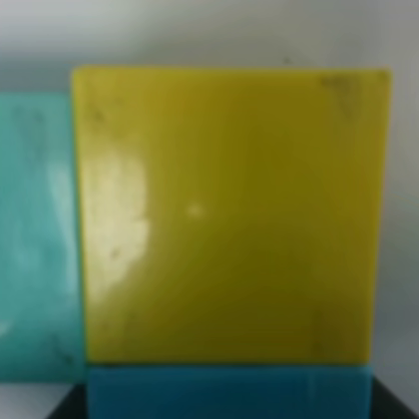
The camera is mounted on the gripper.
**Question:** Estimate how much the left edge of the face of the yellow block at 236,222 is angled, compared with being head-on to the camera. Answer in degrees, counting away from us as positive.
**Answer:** -4

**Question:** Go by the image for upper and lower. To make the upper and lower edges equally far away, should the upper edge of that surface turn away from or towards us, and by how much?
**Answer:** turn it away from us by 10°

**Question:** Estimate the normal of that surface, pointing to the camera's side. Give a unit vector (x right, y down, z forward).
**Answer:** (0.03, 0.16, -0.99)

